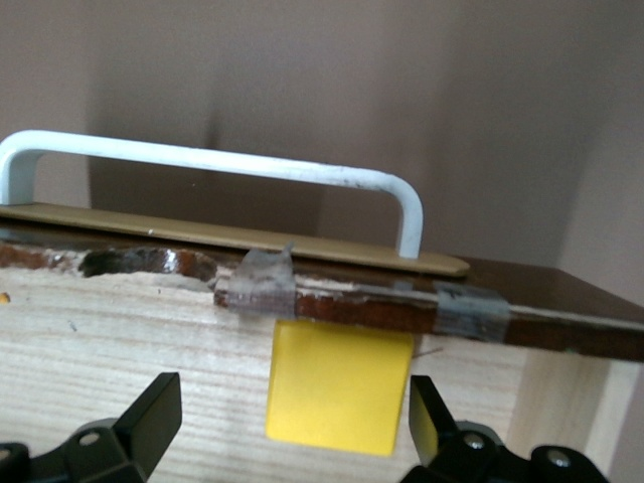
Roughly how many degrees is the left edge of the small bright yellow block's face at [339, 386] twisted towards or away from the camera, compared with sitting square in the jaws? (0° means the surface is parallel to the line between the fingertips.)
5° away
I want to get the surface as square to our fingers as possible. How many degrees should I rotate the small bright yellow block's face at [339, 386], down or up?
turn it 6° up
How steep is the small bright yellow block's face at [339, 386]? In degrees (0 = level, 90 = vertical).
2°
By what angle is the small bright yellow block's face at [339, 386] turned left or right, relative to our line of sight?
3° left
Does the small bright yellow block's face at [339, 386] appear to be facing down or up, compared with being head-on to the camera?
down
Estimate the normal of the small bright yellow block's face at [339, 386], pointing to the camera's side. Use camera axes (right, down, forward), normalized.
x=-0.08, y=0.21, z=-0.97
